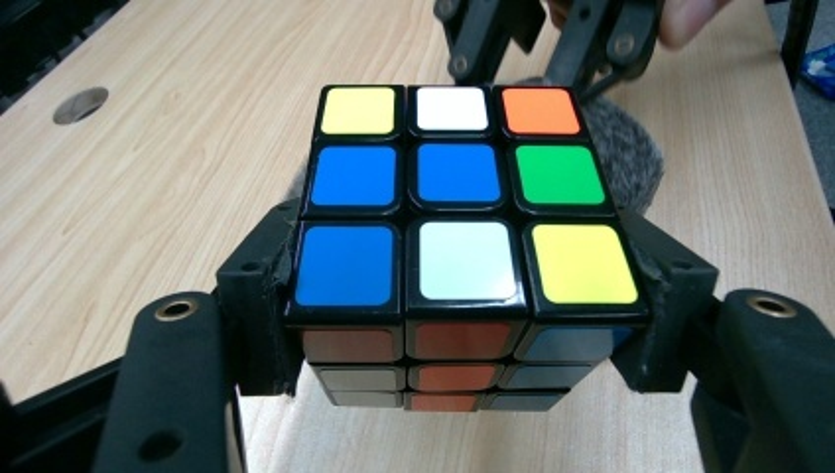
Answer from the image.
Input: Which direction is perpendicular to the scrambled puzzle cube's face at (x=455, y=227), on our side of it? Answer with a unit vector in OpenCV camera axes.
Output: (-0.01, -0.51, -0.86)
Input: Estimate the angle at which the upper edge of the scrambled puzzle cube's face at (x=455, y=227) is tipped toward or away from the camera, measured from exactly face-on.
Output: 32° away from the camera
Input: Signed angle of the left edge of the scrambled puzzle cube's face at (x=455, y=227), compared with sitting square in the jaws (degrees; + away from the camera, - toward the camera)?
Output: 1
